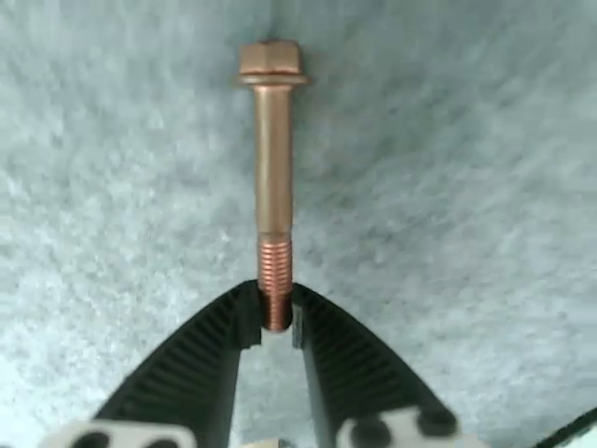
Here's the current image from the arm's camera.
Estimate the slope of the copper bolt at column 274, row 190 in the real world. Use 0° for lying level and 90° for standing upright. 15 degrees
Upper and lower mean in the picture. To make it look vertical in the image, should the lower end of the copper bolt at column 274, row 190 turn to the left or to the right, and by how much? turn it left by 1 degree
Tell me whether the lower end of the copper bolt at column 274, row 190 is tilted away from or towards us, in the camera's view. away
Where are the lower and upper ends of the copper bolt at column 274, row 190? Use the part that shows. column 276, row 331 and column 272, row 40
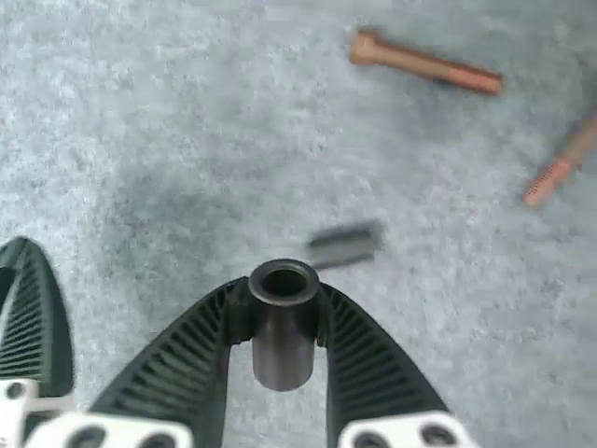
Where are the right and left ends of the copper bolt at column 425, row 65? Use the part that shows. column 502, row 86 and column 351, row 44
